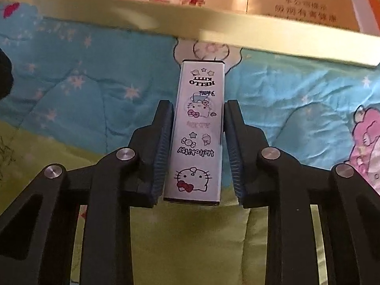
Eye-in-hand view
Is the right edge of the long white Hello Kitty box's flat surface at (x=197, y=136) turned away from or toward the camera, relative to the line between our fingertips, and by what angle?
2 deg toward the camera

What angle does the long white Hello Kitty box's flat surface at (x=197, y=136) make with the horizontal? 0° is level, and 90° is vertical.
2 deg

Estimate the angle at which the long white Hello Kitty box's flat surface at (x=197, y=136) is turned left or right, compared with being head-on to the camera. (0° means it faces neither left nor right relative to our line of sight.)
2 deg left

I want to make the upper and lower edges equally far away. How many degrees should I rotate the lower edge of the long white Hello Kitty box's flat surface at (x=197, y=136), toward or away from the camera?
turn it 17 deg away from the camera

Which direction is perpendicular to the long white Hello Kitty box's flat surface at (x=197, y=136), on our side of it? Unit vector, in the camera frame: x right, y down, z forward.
[-0.06, -0.27, -0.96]

